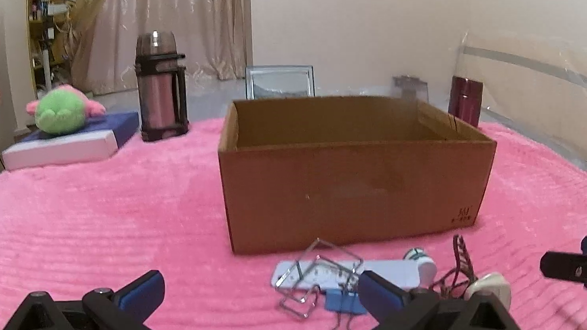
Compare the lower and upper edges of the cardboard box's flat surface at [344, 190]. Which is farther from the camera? the lower edge
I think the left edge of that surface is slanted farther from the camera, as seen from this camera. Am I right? no
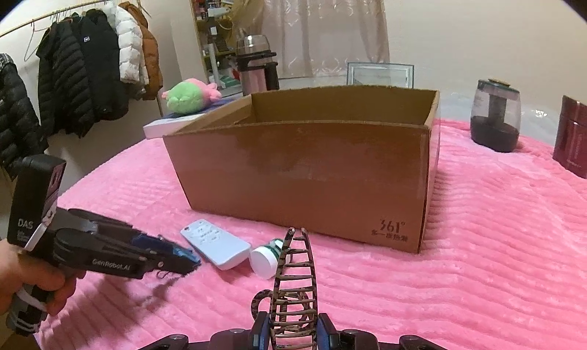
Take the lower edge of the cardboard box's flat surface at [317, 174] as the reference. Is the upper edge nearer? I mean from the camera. yes
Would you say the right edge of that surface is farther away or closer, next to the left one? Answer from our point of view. closer
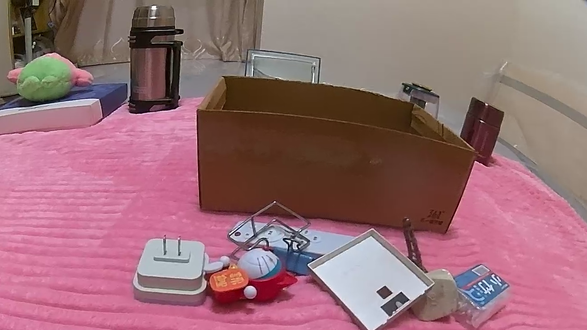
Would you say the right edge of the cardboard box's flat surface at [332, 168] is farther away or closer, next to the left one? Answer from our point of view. farther away
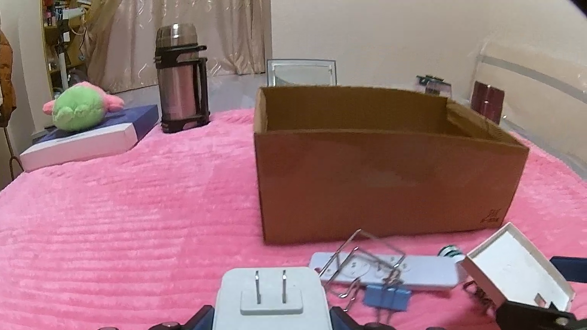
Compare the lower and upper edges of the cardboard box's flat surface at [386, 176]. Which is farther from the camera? the lower edge
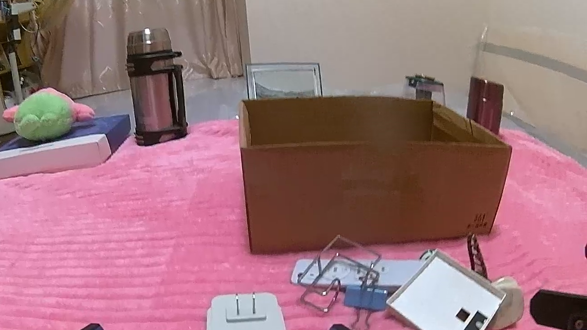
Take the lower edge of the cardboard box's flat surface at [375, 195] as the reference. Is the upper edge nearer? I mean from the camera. yes
